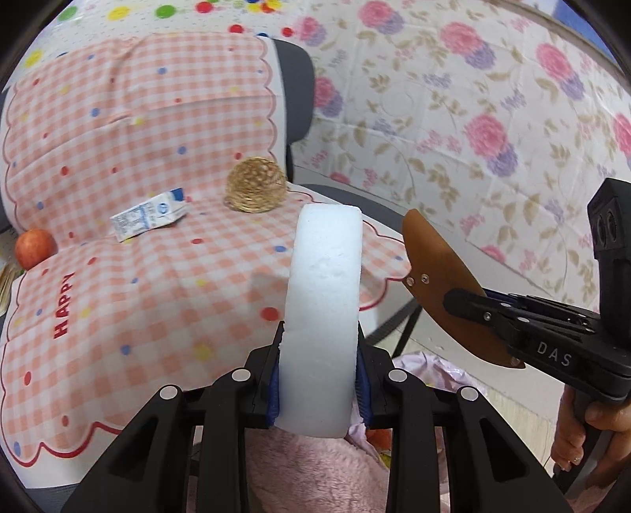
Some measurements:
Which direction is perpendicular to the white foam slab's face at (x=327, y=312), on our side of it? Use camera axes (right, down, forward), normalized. [0.01, -0.38, -0.92]
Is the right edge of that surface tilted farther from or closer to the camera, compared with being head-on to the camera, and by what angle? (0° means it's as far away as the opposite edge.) Farther from the camera by 3 deg.
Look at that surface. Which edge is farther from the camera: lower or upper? The upper edge.
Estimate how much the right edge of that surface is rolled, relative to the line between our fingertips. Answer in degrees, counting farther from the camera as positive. 0
